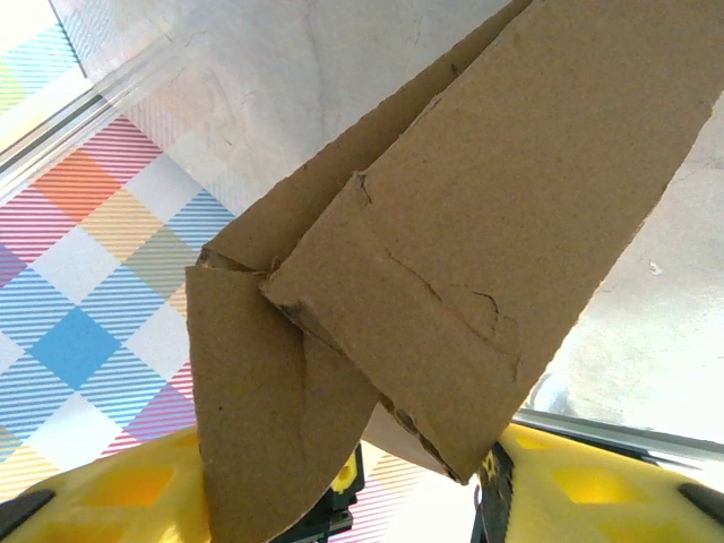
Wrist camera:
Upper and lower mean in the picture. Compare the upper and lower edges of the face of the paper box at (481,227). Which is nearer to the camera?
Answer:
lower
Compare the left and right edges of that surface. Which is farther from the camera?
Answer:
right
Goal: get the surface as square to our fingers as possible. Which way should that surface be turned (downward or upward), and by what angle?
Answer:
turn it down by 31 degrees
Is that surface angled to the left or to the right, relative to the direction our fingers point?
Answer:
right
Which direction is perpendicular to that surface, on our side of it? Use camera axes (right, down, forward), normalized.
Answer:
[0.15, -0.09, -0.98]
